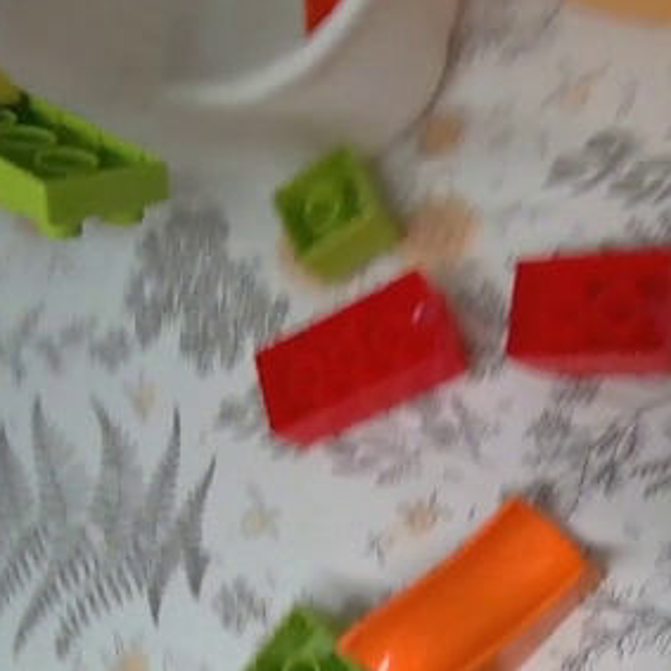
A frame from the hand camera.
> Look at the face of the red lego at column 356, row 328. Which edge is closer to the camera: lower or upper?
the lower edge
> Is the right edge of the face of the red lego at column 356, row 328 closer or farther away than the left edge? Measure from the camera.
closer
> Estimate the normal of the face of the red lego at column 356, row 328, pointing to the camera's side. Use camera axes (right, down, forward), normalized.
[-0.51, -0.30, -0.81]
